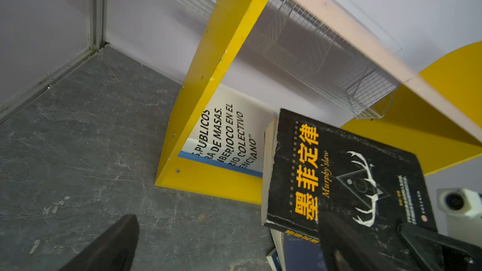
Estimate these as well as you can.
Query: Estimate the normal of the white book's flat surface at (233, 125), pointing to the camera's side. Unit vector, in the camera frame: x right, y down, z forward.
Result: x=0.52, y=-0.52, z=-0.67
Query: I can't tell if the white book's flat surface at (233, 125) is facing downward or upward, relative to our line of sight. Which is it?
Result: Upward
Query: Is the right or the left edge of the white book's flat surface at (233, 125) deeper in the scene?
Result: The right edge
